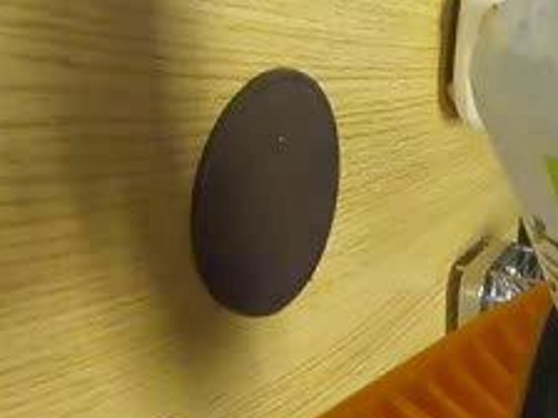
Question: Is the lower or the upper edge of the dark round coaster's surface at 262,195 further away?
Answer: Lower

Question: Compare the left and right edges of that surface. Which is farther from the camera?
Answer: Right

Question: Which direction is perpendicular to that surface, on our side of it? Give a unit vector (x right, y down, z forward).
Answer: [0.85, 0.19, -0.50]

